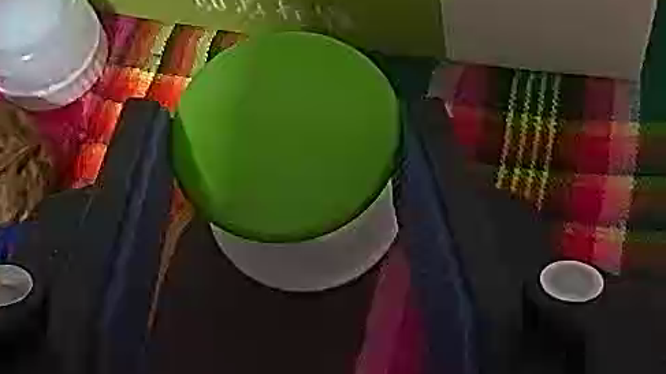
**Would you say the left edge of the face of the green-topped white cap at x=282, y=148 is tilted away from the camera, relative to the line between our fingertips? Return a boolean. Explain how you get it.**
Normal (right, down, forward): x=-0.12, y=-0.36, z=-0.93
Line between the fingertips: x=1.00, y=-0.01, z=0.07
Result: True

